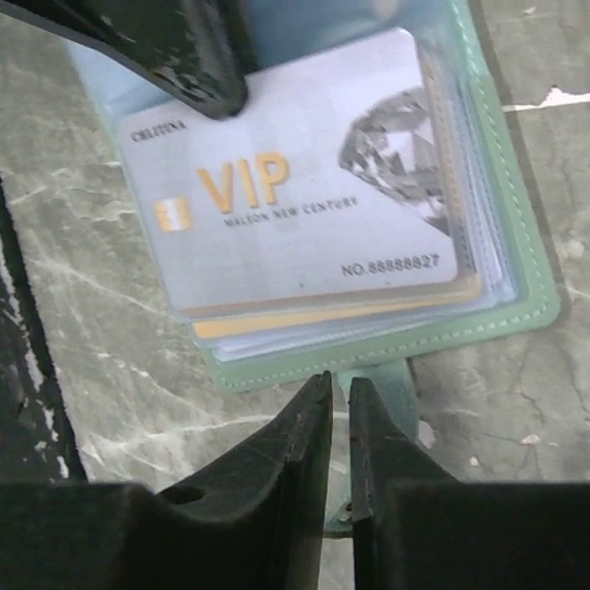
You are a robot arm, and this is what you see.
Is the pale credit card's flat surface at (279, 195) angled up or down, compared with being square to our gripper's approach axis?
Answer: Up.
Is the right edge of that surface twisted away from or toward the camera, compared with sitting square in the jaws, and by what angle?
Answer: 22 degrees toward the camera.
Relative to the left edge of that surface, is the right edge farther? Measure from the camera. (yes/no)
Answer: No.
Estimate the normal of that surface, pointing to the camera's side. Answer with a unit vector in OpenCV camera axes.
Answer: (-0.48, 0.30, -0.83)
